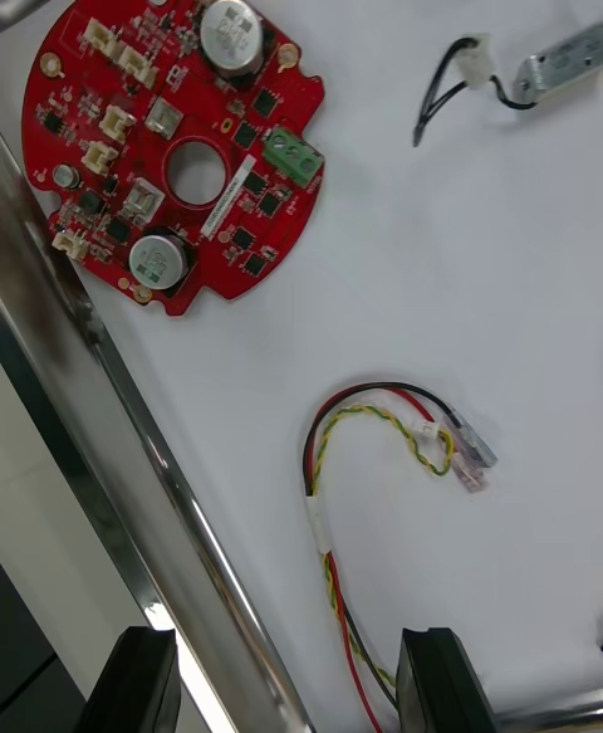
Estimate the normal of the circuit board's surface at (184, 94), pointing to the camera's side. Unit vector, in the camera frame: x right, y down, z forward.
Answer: x=0.01, y=0.32, z=-0.95
